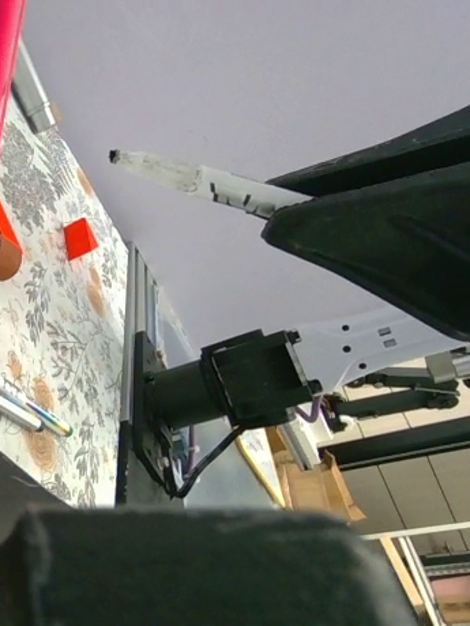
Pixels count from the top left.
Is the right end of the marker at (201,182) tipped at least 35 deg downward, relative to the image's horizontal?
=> no
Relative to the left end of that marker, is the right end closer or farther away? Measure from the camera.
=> farther away
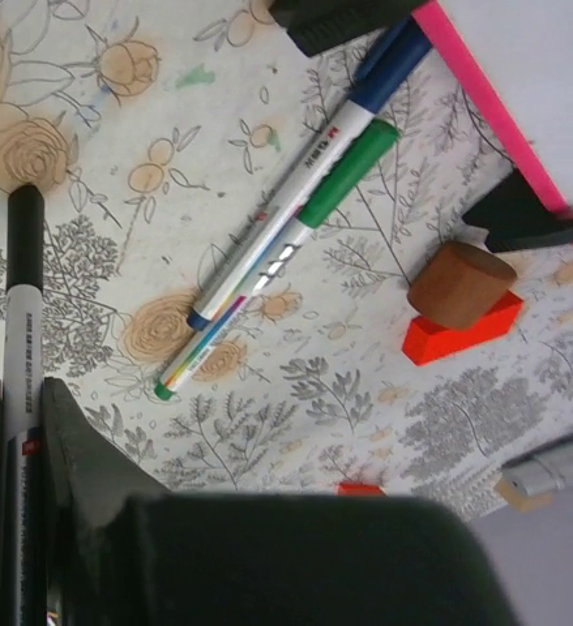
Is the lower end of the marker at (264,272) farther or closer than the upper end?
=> farther
